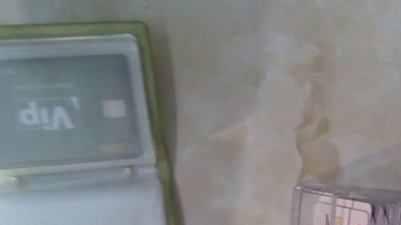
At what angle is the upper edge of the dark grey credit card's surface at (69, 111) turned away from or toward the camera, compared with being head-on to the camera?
Away from the camera by 5 deg
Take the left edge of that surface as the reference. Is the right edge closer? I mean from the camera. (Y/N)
Y
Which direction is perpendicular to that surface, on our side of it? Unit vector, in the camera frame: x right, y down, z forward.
x=-0.15, y=-0.10, z=-0.98
